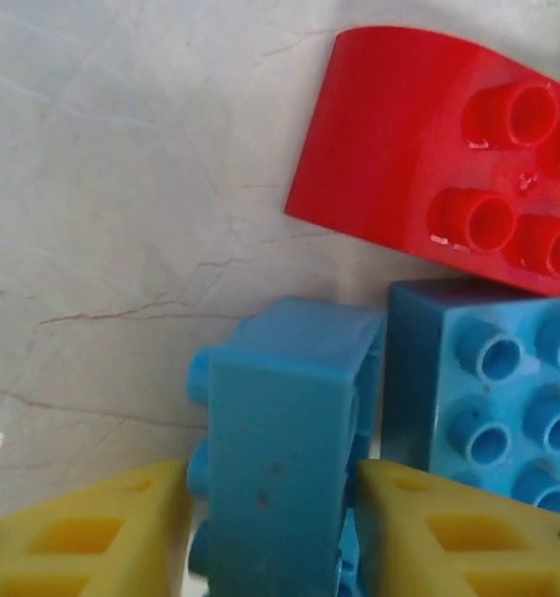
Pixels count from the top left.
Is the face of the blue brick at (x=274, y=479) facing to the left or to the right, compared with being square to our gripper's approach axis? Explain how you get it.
Normal (right, down, forward): (-0.21, 0.24, -0.95)
Fingers: (-0.02, -0.44, 0.90)
Result: Left.

